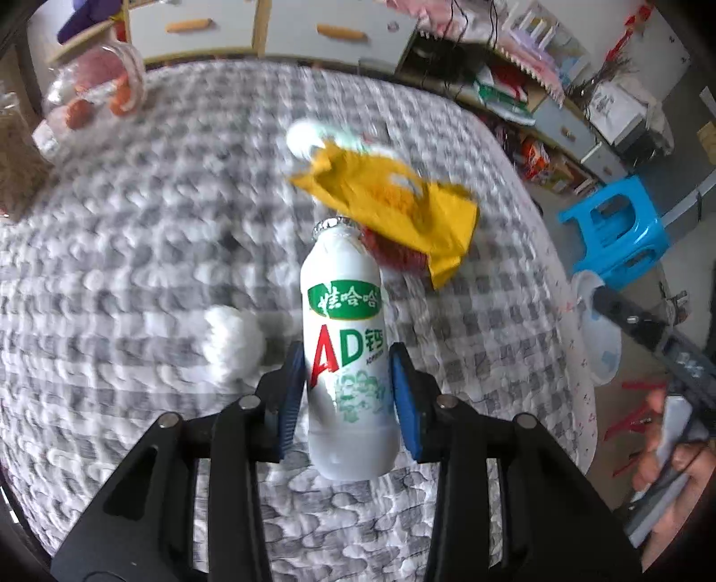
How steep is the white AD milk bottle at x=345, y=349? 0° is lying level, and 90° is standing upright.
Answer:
0 deg
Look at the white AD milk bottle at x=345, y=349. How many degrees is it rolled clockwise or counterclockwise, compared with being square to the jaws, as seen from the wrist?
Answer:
6 deg counterclockwise
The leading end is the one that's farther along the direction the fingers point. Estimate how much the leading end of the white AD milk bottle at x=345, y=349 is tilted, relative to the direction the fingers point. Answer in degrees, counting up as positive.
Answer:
53
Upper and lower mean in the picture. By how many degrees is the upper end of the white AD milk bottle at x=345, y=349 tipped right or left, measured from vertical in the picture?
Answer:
5 deg left
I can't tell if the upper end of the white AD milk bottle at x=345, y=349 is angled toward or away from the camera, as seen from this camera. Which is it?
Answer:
away
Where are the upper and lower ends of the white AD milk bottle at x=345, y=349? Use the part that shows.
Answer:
x=334, y=217 and x=357, y=480
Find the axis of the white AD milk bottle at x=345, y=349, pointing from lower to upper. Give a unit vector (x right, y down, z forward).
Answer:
[-0.10, -0.94, 0.33]
